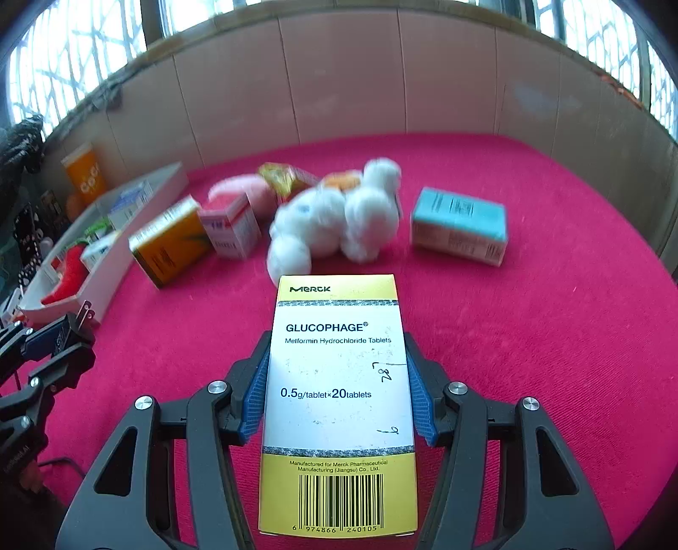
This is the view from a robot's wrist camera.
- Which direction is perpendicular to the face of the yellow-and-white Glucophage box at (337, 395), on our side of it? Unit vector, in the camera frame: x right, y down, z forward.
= [-0.01, -0.65, -0.76]
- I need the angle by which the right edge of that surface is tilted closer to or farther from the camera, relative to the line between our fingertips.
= closer by 2°
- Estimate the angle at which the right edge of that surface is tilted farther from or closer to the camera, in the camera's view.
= closer by 1°
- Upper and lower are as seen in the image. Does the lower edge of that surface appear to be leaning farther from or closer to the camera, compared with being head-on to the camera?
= closer
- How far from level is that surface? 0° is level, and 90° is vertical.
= 7°
